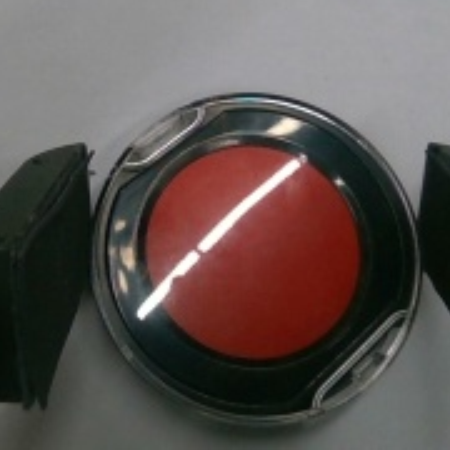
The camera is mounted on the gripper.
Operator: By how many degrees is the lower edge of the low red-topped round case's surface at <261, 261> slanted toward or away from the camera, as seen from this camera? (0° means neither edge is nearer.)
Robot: Toward by 9°.
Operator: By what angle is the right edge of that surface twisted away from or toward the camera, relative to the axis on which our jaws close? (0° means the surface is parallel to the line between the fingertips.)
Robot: Away by 1°.
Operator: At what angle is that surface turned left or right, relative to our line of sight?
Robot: Right by 8°.
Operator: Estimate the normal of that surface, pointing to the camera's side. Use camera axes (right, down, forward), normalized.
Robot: (0.07, -0.21, -0.97)
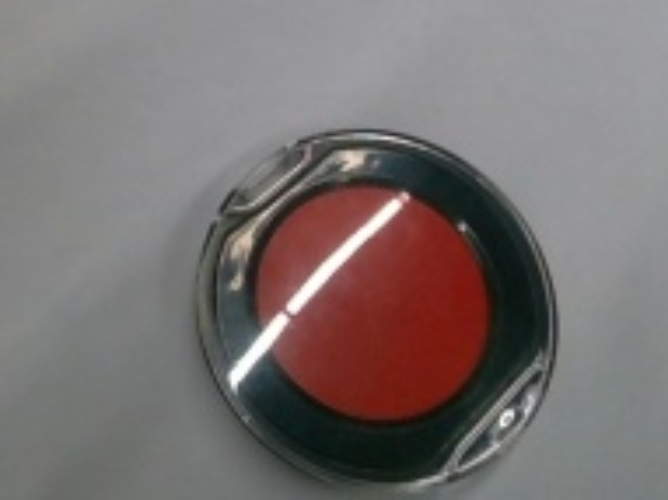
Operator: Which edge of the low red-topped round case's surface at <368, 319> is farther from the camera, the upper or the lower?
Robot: Upper.
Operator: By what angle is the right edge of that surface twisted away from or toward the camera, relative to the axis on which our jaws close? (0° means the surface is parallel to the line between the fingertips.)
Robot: Away by 2°.
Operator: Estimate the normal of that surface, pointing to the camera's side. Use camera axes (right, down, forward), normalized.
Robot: (0.15, -0.28, -0.95)
